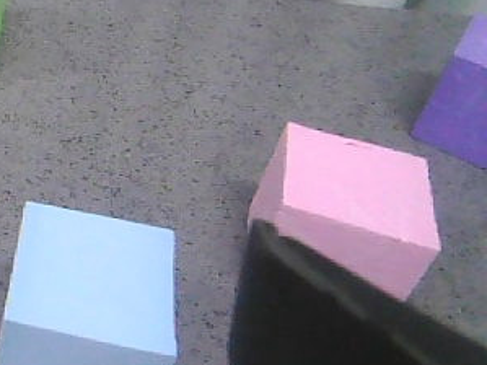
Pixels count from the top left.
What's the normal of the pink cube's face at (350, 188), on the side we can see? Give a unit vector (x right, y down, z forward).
[0.28, -0.72, -0.64]

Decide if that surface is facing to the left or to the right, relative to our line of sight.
to the right

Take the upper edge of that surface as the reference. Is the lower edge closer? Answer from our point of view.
yes

